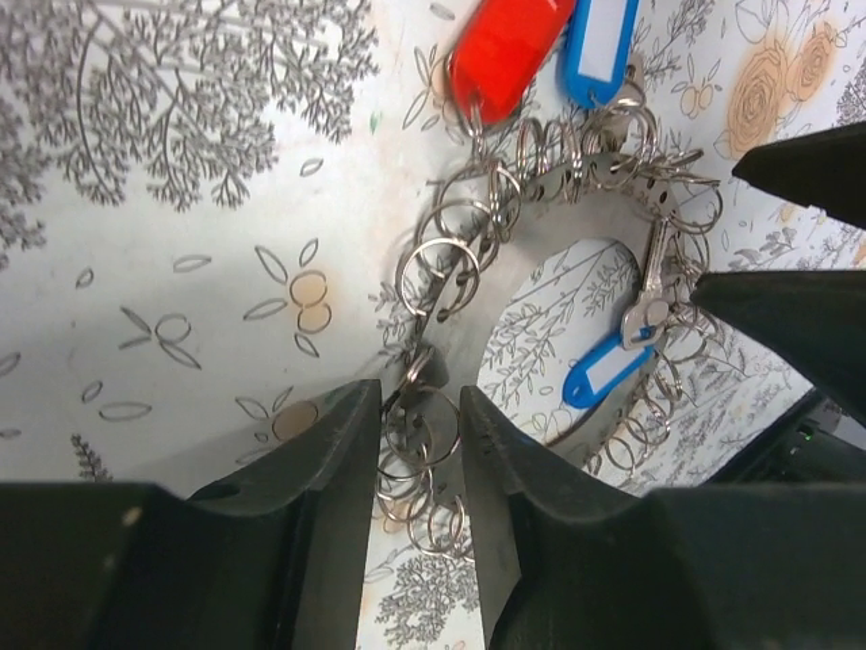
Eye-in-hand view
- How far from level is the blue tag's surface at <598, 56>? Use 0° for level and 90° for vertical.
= 5°
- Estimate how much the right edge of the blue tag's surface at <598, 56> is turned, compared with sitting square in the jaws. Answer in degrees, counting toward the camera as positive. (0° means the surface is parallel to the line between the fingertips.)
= -34
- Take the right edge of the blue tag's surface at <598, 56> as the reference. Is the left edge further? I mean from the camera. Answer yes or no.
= no
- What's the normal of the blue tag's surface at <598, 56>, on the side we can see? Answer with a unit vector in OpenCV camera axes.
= x=0.57, y=0.29, z=-0.77
